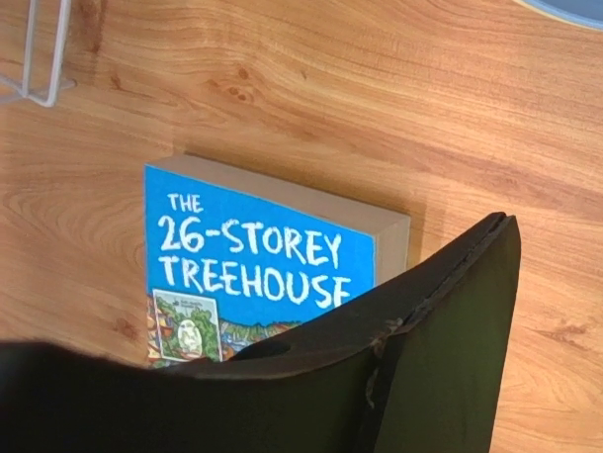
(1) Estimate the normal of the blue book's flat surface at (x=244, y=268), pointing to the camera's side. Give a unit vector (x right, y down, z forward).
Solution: (-0.65, 0.30, -0.70)
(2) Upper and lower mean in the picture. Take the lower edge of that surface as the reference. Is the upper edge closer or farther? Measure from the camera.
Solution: Closer.
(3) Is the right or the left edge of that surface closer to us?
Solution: Right.
